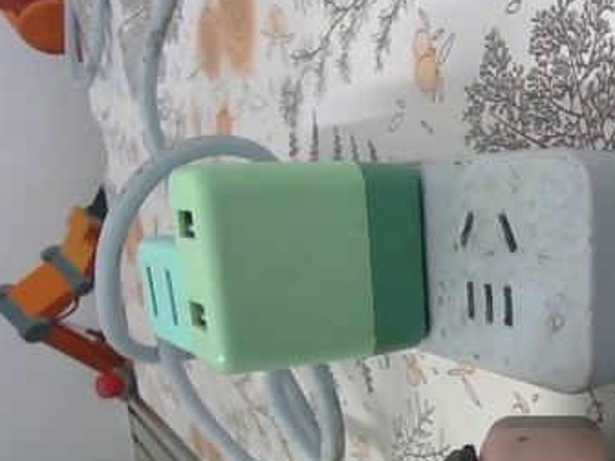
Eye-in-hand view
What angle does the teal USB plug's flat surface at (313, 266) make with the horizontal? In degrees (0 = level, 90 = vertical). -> 88 deg
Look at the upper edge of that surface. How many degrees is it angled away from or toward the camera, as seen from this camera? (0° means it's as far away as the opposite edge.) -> toward by 4 deg
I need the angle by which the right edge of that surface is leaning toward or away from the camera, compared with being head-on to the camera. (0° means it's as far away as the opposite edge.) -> away by 20 deg
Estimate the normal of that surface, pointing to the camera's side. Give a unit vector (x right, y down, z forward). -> (0.34, 0.03, -0.94)
